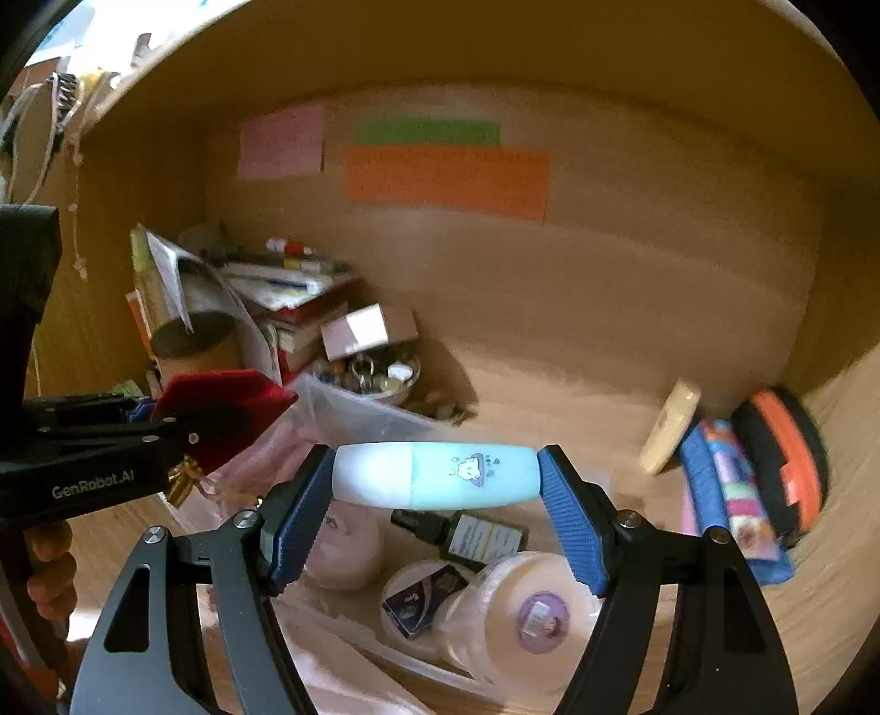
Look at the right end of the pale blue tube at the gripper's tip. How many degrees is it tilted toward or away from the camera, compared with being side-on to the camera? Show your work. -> Ends: right <540, 476>; left <332, 471>
Axis, left to right (right, down, forward): x=1.00, y=0.01, z=-0.03
Result: Toward the camera by 2°.
